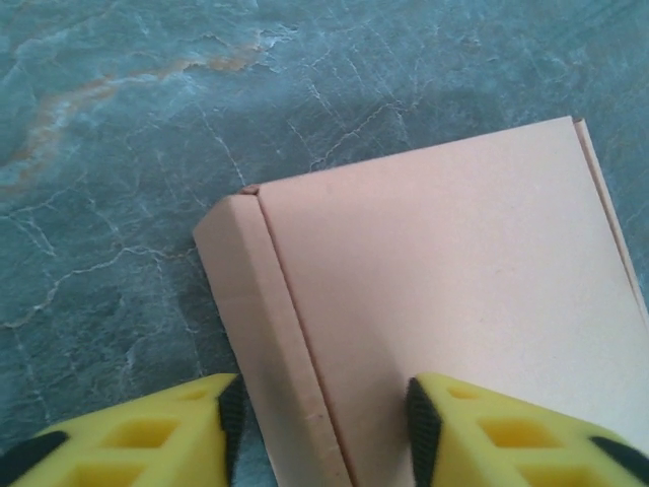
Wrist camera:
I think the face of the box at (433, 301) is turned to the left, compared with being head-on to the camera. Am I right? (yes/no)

No.

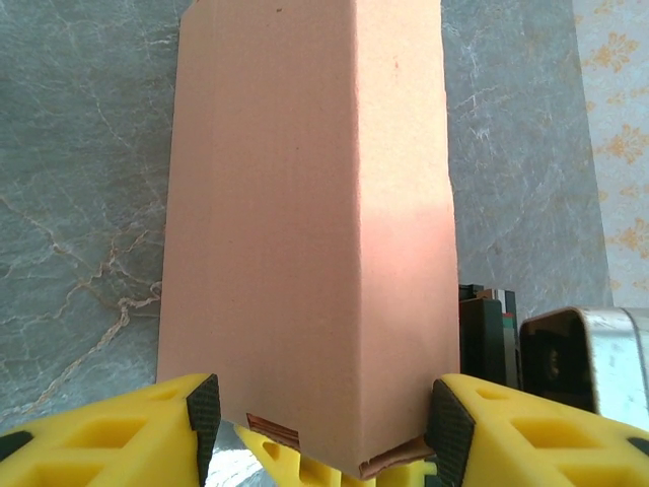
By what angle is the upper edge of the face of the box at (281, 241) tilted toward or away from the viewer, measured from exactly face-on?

9° away.

